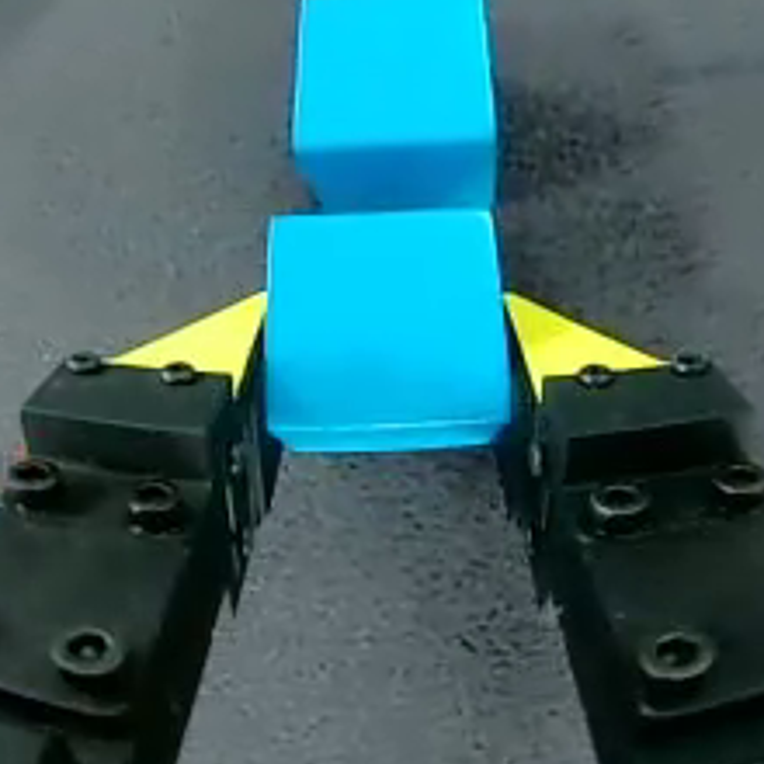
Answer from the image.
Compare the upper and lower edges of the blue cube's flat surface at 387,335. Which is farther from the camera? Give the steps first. Normal (right, down, forward): [-0.06, -0.19, -0.98]
Result: Upper.
